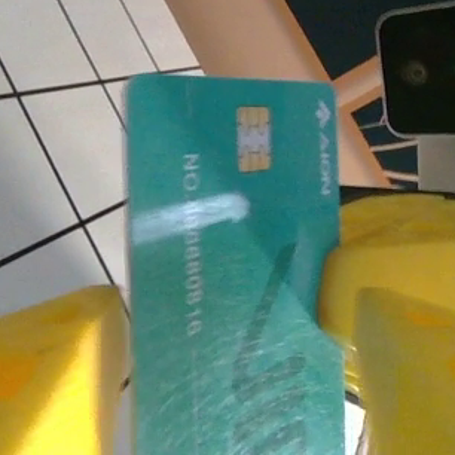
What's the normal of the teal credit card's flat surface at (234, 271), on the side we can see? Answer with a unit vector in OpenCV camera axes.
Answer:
(0.68, 0.13, -0.72)
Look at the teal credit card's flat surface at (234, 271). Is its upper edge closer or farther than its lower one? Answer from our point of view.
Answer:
Closer
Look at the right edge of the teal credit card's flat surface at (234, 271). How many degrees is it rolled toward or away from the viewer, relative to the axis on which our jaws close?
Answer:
Away from the viewer by 43 deg
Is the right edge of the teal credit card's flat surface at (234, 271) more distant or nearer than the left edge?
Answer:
More distant
